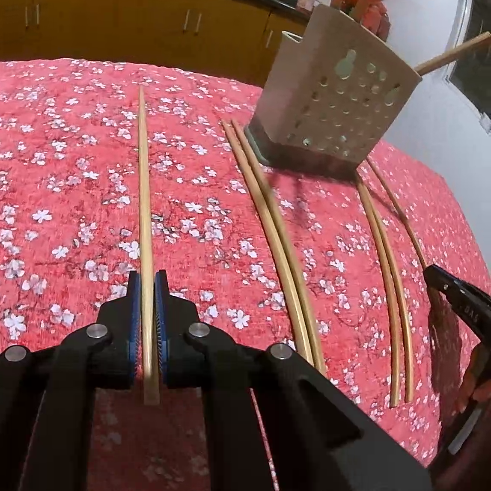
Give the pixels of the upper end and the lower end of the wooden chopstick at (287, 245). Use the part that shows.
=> (232, 120) and (321, 376)
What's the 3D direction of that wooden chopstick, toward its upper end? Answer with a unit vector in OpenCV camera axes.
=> (-0.25, -0.86, 0.44)
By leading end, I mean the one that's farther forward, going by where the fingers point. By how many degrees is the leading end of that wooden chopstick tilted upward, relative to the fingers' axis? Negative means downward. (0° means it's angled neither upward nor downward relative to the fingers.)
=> 38
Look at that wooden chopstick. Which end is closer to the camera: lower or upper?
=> the lower end
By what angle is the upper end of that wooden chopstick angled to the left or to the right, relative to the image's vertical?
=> to the left by 19°
